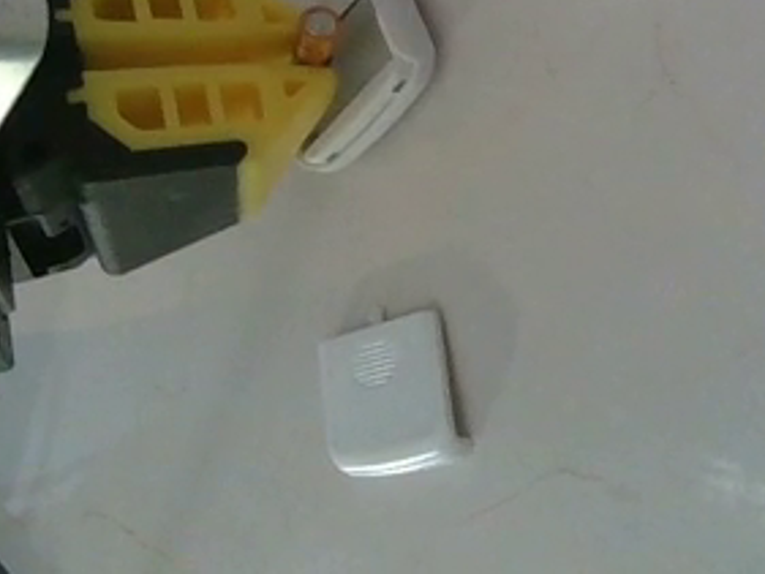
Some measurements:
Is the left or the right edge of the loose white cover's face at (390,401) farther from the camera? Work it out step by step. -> Normal (right, down, forward): [-0.74, 0.02, -0.67]
Result: left
